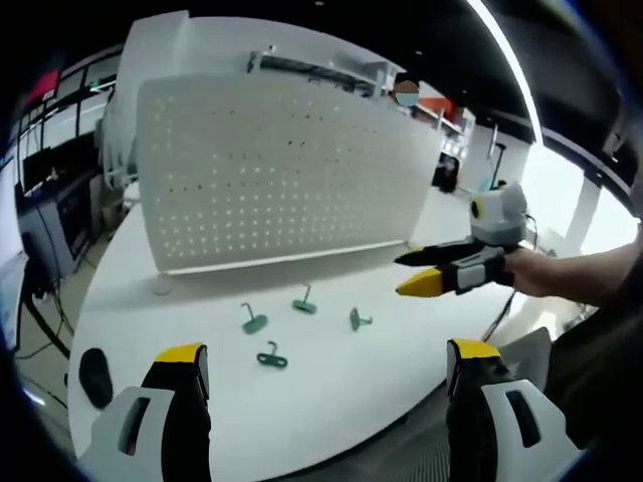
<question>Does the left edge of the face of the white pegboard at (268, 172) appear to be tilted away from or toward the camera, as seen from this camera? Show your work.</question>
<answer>Normal (right, down, forward): x=0.44, y=0.52, z=-0.73
Result: toward</answer>
